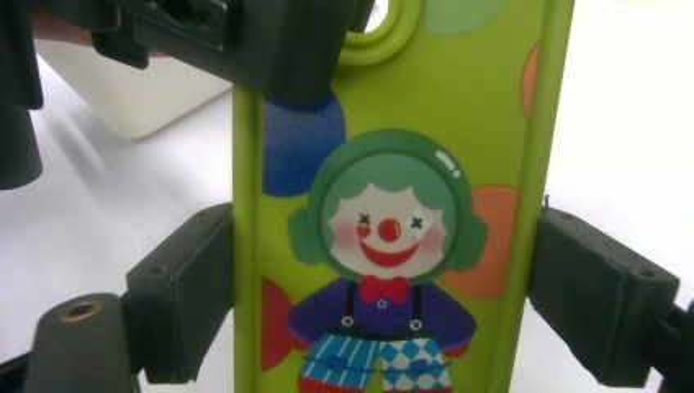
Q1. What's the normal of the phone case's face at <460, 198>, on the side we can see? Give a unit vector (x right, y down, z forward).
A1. (-0.03, 0.18, -0.98)

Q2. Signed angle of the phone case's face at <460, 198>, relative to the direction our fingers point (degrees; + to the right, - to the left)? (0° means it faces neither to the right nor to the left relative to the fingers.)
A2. -2

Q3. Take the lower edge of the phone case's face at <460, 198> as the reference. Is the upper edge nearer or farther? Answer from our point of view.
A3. nearer

